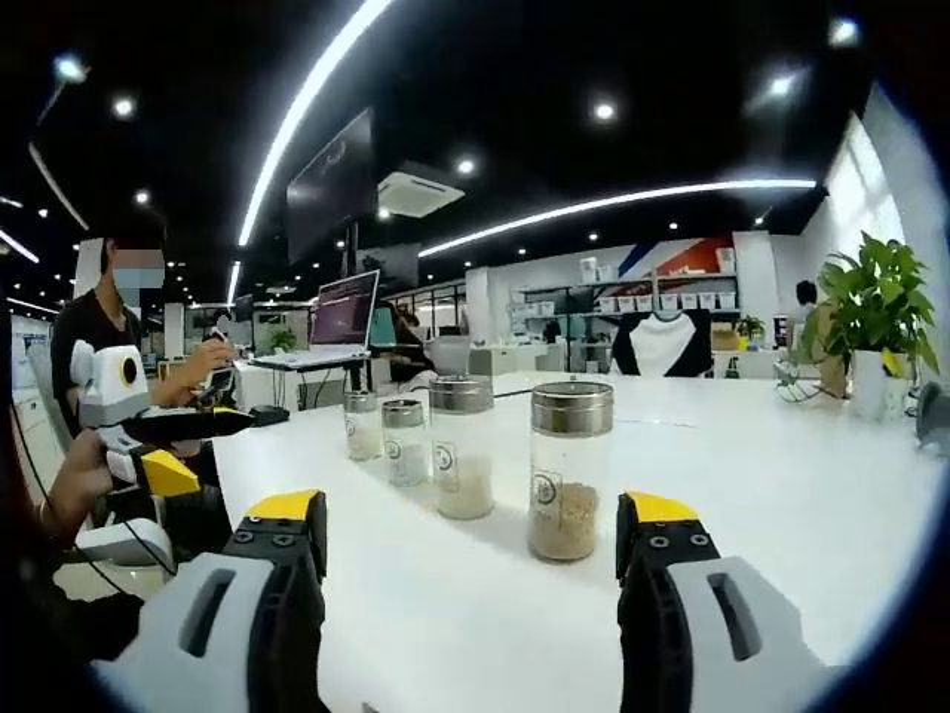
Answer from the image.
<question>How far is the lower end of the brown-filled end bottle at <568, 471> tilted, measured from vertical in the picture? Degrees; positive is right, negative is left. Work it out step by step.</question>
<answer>Ends: lower <562, 561>; upper <567, 381>
Result: -2</answer>
